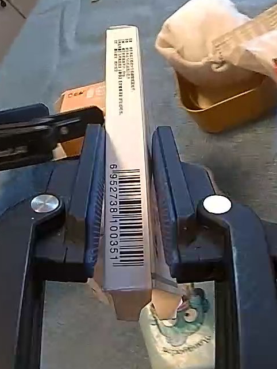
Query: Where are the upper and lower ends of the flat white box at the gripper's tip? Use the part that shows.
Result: (123, 25) and (129, 320)
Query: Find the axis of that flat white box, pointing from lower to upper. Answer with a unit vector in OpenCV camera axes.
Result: [-0.04, -0.93, 0.36]
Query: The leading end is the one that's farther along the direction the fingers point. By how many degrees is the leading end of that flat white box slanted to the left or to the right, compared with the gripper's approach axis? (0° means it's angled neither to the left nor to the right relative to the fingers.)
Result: 1° left
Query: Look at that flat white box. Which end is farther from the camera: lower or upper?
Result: Upper
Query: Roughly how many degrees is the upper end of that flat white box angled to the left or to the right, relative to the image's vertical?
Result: 1° left
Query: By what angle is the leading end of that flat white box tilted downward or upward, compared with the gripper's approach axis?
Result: 31° up
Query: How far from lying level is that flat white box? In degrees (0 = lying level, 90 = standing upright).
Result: 3°
